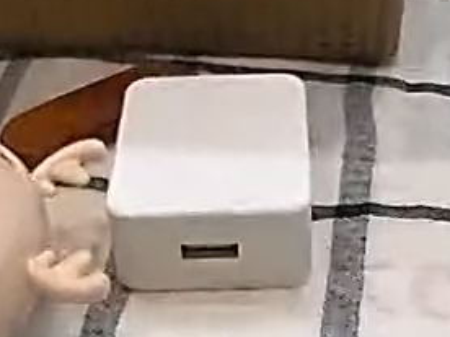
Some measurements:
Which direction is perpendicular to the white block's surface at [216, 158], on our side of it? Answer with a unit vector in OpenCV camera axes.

x=-0.04, y=-0.78, z=-0.62

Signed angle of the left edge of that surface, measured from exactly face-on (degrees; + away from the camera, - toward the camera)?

5

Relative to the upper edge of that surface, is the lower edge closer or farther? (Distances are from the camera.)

Closer

